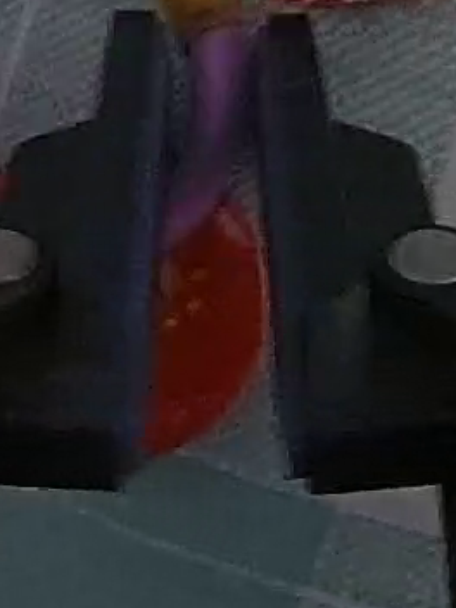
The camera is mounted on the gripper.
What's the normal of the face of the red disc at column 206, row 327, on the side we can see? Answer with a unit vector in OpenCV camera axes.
x=-0.11, y=0.13, z=-0.98
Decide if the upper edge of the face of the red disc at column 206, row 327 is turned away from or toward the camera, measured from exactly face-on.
Toward the camera
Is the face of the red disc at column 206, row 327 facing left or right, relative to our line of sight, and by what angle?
Left by 8 degrees
